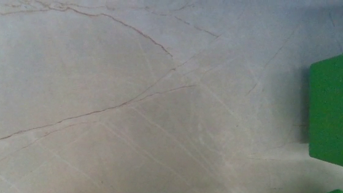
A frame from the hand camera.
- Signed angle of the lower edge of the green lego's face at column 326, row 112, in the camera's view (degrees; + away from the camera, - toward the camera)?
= 4
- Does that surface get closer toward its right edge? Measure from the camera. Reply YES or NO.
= YES
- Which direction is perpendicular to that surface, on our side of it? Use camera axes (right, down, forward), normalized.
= x=-0.99, y=0.07, z=-0.09
